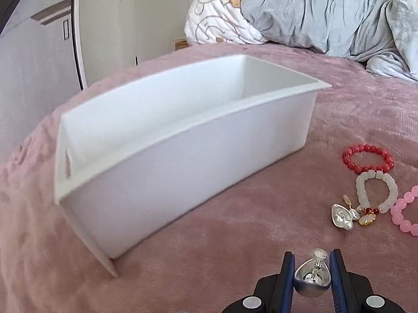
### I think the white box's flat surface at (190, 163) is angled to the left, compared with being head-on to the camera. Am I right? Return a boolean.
False

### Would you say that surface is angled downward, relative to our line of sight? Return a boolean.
True

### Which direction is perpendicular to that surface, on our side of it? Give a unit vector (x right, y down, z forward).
(0.54, 0.55, -0.64)

